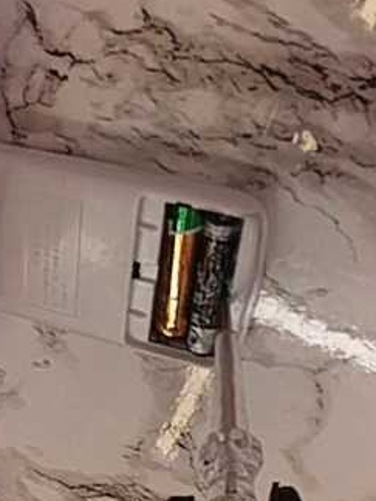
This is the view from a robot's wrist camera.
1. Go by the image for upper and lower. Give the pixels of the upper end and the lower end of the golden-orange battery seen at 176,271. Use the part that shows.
184,205 and 167,337
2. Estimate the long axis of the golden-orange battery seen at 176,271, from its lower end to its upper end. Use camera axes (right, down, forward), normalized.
[0.12, -0.89, -0.43]
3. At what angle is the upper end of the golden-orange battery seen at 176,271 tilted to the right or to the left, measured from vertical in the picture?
7 degrees to the right
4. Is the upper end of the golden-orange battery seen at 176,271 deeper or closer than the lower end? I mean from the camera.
closer
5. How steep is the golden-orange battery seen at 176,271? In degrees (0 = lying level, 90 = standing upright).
3 degrees
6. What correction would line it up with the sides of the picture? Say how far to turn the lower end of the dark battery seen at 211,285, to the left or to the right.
turn it 11 degrees to the right
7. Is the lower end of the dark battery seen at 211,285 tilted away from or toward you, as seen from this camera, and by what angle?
25 degrees away from me
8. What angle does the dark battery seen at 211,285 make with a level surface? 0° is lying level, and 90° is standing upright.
2 degrees
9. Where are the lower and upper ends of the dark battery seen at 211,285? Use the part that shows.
197,354 and 224,216
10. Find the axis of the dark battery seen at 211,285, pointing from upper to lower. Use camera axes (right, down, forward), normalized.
[-0.16, 0.92, 0.36]
